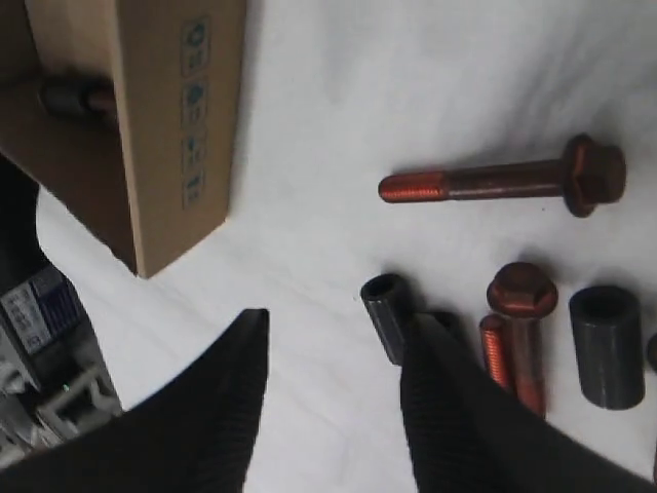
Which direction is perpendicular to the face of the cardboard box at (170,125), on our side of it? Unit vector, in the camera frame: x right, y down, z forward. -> x=0.82, y=0.52, z=-0.24
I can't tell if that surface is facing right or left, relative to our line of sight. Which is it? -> right
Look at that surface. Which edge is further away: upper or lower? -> the lower edge
